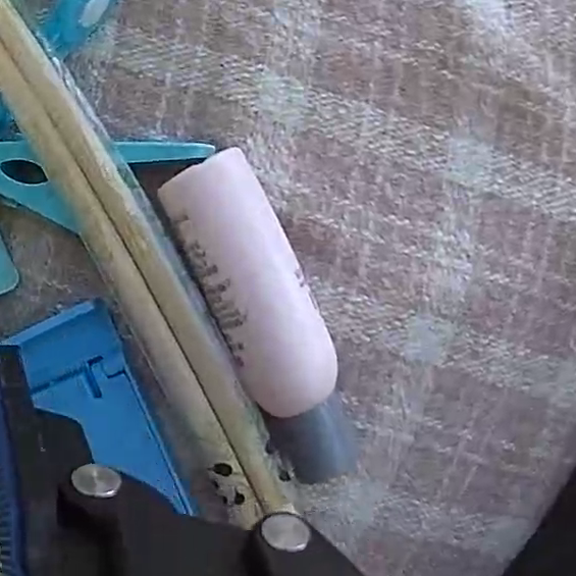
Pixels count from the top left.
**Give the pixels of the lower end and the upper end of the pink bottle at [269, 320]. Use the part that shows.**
[332, 479] and [194, 164]

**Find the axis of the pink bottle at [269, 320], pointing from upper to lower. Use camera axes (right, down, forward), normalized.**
(0.43, 0.88, 0.20)

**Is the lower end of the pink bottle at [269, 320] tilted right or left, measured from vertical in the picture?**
right

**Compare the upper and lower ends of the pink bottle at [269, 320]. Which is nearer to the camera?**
the upper end

